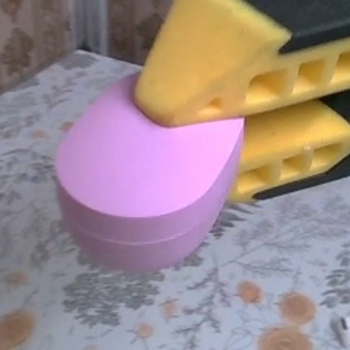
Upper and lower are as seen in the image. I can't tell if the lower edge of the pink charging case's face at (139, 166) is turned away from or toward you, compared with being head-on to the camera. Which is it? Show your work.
Normal (right, down, forward): x=0.13, y=-0.67, z=-0.73
Result: toward
